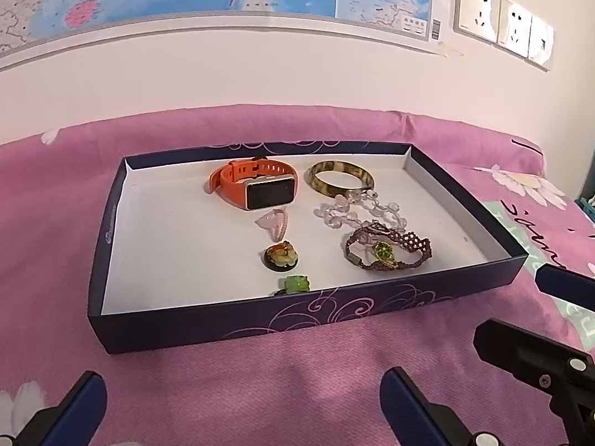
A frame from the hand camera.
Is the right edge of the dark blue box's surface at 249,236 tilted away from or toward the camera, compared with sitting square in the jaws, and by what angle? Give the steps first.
Normal (right, down, forward): (0.12, -0.81, -0.58)
Line between the fingertips: (0.98, 0.02, 0.17)
Result: 0 degrees
